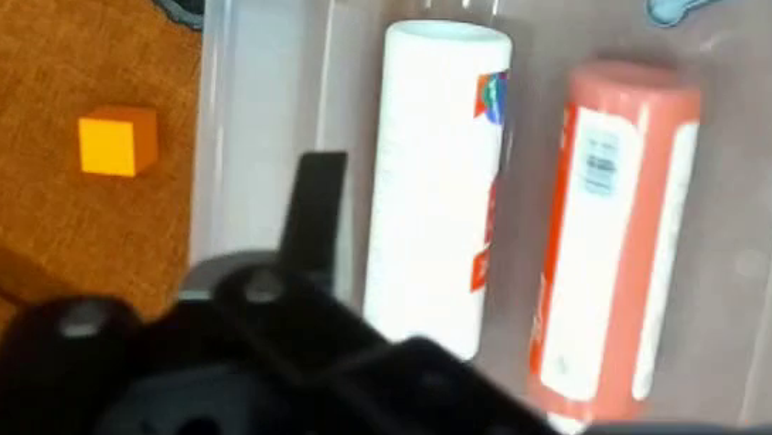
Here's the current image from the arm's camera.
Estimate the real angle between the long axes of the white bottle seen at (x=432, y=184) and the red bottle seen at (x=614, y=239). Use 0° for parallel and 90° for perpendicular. 3 degrees
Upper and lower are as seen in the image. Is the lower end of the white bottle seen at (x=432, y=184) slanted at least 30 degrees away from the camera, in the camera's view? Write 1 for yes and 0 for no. 0
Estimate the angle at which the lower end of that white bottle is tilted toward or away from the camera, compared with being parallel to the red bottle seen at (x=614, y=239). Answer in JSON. {"direction": "toward", "degrees": 2}
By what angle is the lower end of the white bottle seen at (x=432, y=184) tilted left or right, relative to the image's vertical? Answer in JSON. {"direction": "left", "degrees": 5}
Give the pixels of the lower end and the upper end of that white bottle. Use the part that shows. (x=416, y=355) and (x=448, y=20)
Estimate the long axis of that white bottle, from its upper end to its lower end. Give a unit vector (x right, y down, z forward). x=-0.08, y=0.95, z=0.31
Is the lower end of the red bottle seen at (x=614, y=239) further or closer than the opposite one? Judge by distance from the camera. Further
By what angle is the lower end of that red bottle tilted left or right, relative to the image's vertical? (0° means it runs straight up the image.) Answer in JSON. {"direction": "left", "degrees": 11}
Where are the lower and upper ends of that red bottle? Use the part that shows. (x=580, y=421) and (x=647, y=65)
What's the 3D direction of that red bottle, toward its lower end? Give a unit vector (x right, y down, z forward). x=-0.13, y=0.93, z=0.34
